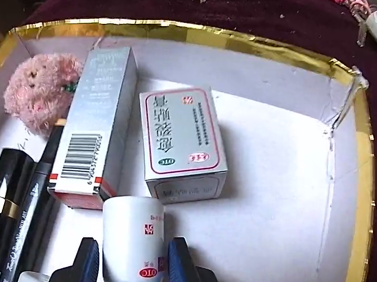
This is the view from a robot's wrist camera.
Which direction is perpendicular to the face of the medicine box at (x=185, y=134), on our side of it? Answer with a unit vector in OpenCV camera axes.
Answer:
x=-0.01, y=-0.47, z=-0.88
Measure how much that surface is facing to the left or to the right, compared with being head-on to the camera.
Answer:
2 degrees to the left
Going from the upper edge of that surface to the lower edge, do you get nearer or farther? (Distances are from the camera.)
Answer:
nearer
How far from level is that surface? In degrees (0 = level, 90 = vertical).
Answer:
1 degree
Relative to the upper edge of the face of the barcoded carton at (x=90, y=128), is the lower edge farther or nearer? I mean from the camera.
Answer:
nearer
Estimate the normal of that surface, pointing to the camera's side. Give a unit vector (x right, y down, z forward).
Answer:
x=-0.04, y=-0.49, z=-0.87
